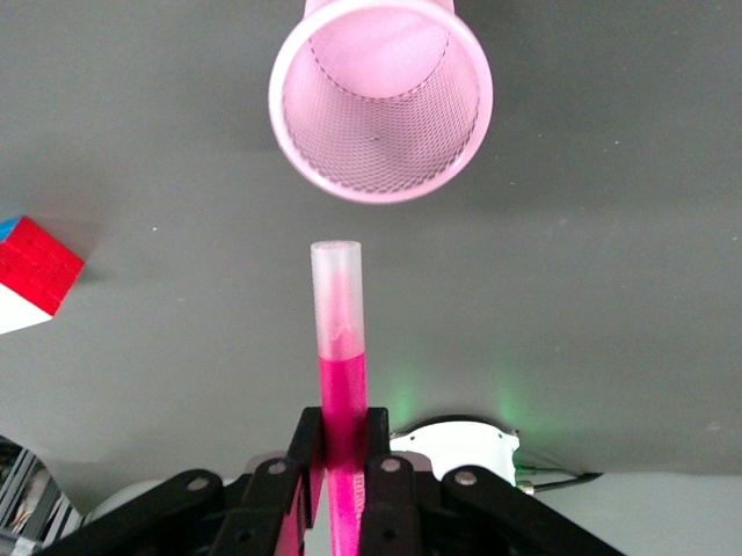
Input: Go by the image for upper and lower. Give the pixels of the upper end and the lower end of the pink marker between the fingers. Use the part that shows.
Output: column 333, row 242 and column 351, row 555
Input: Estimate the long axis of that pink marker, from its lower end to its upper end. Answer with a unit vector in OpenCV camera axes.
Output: [-0.04, -0.98, -0.19]
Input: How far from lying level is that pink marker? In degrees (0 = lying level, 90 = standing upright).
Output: 37 degrees
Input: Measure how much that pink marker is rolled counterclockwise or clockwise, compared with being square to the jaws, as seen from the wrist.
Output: 1 degree counterclockwise
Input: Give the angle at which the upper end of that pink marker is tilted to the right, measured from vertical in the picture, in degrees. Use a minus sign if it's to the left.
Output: -3
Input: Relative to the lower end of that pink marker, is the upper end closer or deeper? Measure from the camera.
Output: closer
